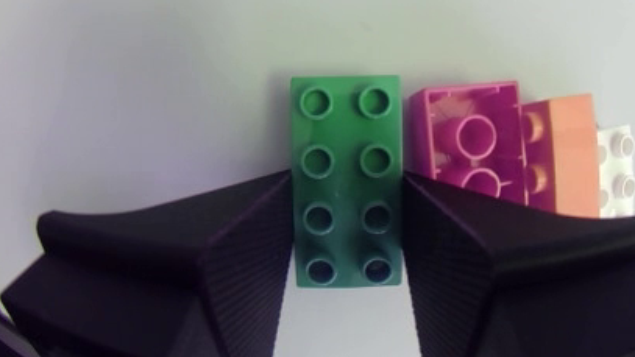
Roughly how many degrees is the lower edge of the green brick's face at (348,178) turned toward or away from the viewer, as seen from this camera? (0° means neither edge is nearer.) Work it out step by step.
Normal (right, down, forward): [-0.10, 0.19, -0.98]
Result: 11 degrees away from the viewer

